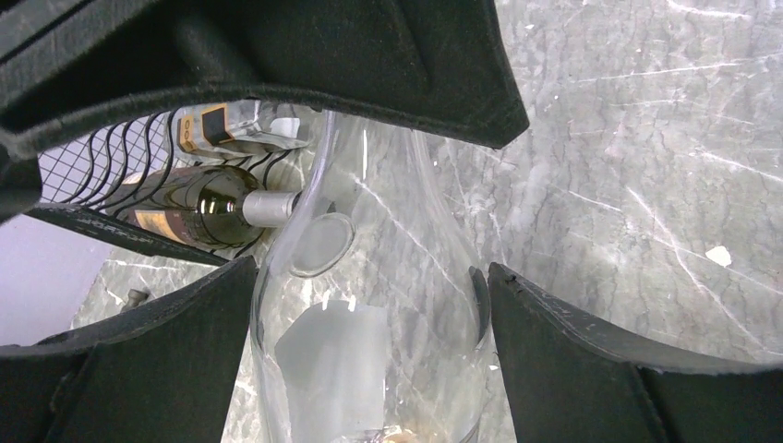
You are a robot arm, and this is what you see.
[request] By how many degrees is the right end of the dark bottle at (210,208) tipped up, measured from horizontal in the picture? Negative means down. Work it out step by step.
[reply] Ends: right (297,210); left (106,207)
Result: -1
